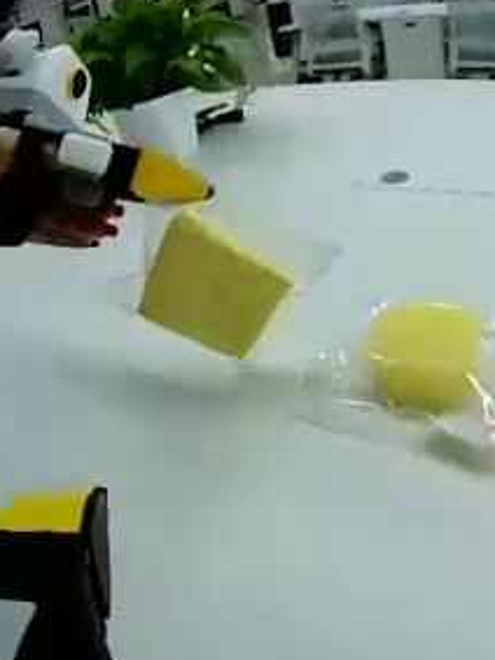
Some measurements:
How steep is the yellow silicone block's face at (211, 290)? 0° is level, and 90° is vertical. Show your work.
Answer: Normal (right, down, forward): [-0.10, 0.45, -0.89]
Up: [-0.25, -0.76, -0.60]
Result: 77°.
